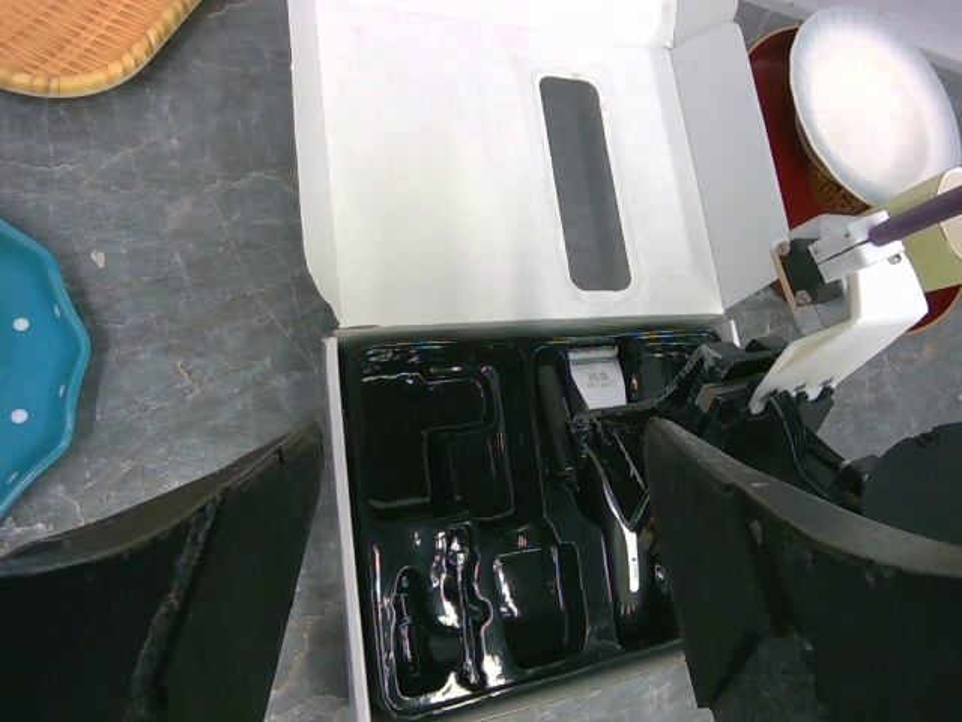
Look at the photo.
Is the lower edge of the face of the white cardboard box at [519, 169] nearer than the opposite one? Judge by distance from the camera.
yes
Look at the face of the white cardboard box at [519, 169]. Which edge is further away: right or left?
right
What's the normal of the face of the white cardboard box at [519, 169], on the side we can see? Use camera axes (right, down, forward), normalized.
(0.32, -0.20, -0.92)
